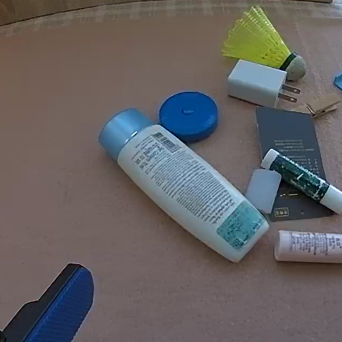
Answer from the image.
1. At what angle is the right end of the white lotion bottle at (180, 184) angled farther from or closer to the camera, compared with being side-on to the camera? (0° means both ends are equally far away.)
Closer to the camera by 22 degrees.
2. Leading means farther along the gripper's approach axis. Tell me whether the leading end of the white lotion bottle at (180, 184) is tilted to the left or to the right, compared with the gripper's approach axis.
To the left.
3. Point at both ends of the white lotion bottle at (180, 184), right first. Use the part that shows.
(252, 248) and (111, 118)
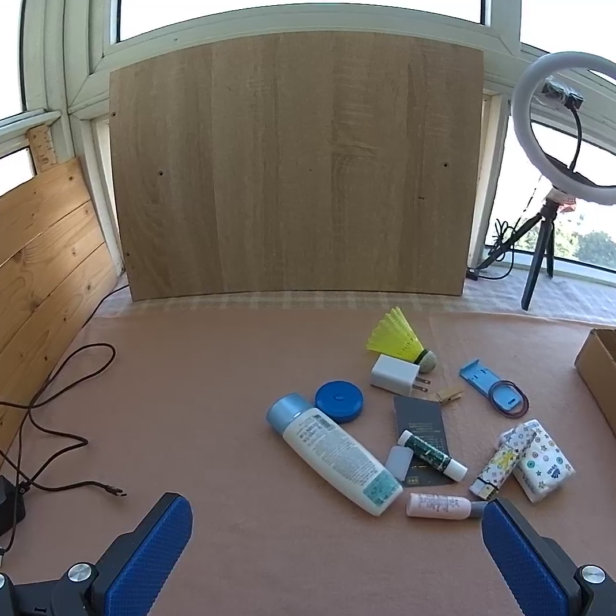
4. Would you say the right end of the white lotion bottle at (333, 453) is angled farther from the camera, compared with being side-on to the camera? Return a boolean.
False
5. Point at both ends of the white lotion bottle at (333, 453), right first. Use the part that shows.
(391, 504) and (277, 400)
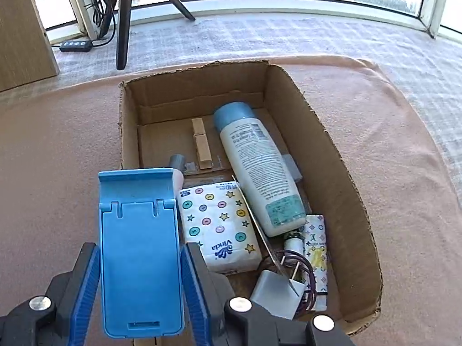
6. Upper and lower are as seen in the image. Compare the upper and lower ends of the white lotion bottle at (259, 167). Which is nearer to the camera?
The lower end.
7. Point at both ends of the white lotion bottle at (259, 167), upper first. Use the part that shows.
(225, 104) and (289, 232)
